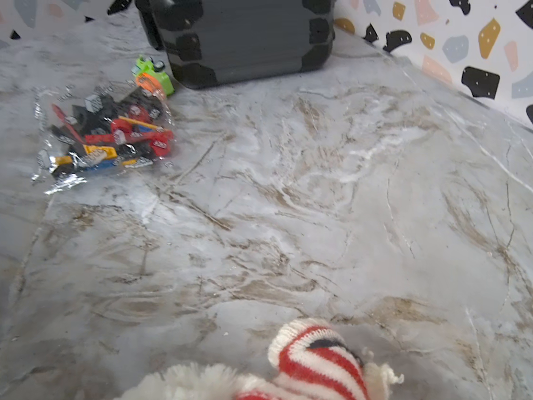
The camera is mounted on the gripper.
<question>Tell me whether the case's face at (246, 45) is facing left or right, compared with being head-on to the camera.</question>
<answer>right</answer>
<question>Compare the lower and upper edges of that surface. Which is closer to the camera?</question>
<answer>the upper edge</answer>
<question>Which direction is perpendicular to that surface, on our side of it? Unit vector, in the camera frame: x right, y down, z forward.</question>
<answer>[0.28, 0.67, -0.69]</answer>
